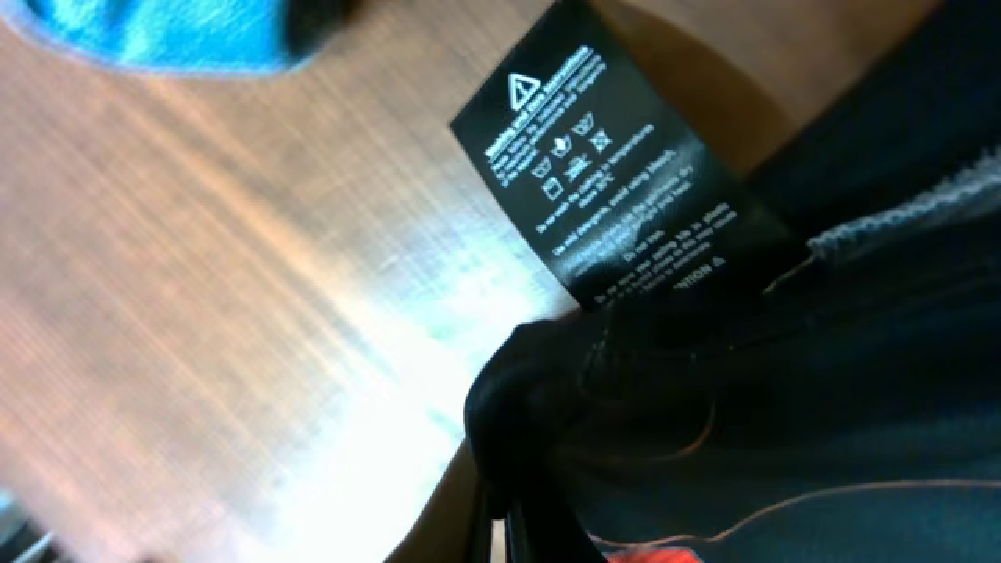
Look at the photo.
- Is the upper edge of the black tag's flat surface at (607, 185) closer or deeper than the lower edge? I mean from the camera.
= Closer
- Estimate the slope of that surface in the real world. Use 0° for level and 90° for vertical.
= 1°
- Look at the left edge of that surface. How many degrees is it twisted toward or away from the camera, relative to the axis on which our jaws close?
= Away by 21°
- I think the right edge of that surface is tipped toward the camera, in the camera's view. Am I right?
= Yes
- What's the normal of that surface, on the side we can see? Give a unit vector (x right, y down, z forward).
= [-0.37, 0.39, -0.84]
